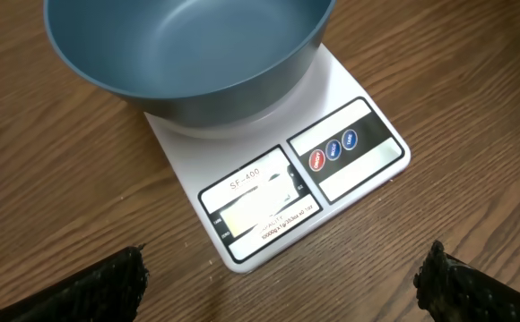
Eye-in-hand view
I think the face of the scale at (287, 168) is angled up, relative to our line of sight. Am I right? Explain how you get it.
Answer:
Normal (right, down, forward): (-0.08, -0.29, -0.95)
Result: Yes.
